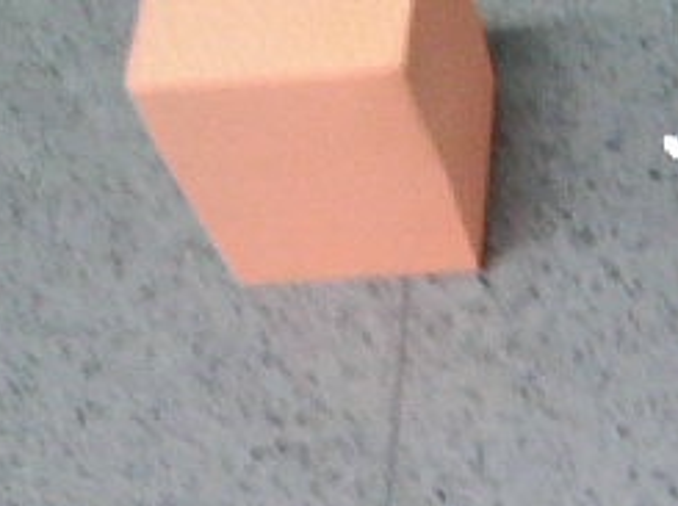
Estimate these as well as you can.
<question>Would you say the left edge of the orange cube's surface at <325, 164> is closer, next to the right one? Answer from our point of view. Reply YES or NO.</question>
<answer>NO</answer>
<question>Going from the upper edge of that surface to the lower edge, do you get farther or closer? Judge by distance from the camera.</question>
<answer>Farther</answer>
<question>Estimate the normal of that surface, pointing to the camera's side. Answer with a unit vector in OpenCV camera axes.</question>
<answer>x=-0.12, y=0.76, z=-0.63</answer>
